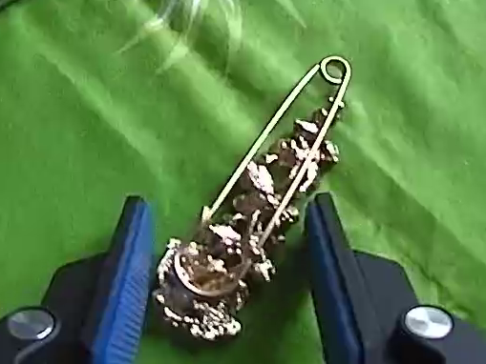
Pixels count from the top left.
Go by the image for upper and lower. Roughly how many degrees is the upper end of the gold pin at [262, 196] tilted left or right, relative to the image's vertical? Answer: right by 31 degrees
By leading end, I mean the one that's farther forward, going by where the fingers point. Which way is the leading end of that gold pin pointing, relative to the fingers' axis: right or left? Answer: right
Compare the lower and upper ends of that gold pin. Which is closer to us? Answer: lower
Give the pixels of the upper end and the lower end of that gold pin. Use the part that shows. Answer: [341, 57] and [178, 332]
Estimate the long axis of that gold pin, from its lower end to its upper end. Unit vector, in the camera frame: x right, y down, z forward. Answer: [0.49, -0.80, 0.35]
